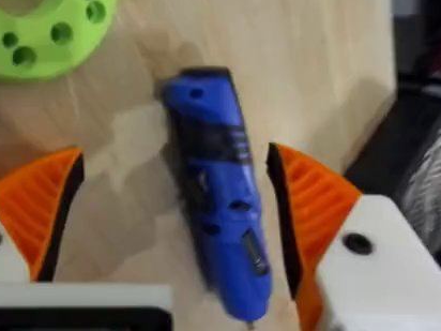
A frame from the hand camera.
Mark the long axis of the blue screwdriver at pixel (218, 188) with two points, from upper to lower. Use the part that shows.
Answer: (194, 67) and (245, 323)
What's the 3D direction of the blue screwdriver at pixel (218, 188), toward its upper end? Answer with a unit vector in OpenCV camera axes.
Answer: (-0.16, -0.86, -0.49)
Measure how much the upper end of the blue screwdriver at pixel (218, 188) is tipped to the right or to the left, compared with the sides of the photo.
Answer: 11° left
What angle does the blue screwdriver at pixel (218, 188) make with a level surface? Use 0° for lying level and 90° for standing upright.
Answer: 4°
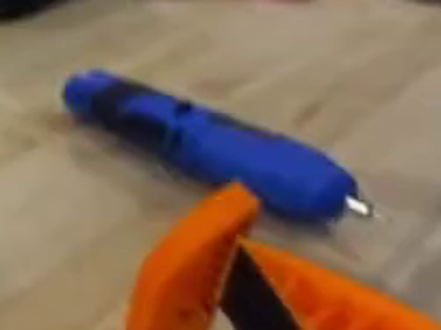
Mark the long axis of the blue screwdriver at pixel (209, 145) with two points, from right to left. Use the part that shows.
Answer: (371, 215) and (66, 82)
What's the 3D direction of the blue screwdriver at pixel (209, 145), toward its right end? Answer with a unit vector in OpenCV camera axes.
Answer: (0.83, 0.42, -0.37)
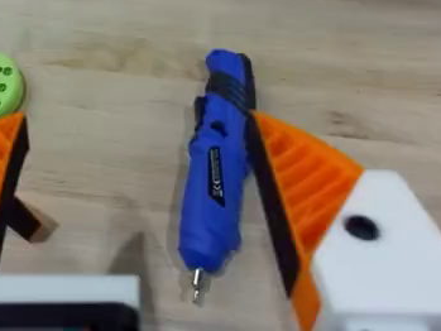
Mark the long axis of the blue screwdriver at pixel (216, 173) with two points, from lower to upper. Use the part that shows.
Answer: (198, 304) and (233, 50)
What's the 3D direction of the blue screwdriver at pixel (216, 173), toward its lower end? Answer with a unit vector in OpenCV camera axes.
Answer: (-0.13, 0.91, -0.39)
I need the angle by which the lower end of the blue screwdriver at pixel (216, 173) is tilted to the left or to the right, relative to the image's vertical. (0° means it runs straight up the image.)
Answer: 8° left
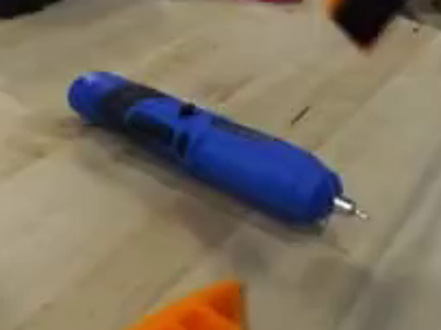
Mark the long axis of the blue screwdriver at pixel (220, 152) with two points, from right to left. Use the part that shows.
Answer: (365, 218) and (71, 84)
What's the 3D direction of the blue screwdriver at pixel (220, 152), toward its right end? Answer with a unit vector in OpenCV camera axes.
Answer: (0.85, 0.39, -0.36)
